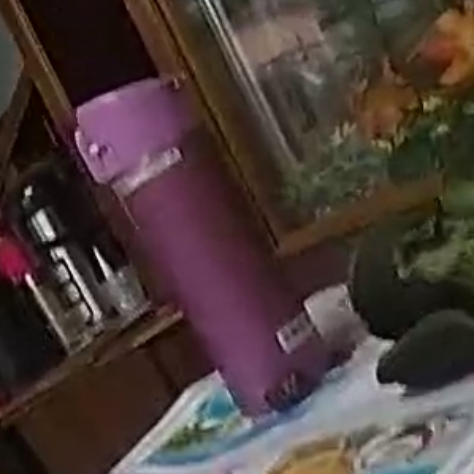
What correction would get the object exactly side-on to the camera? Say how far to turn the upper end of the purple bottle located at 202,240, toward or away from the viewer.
Turn it away from the viewer by 3°.

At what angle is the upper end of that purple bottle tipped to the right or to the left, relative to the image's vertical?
To the left by 30°.

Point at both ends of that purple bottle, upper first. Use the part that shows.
115,83 and 295,400

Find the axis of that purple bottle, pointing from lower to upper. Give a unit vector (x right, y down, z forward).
(-0.50, -0.86, -0.07)

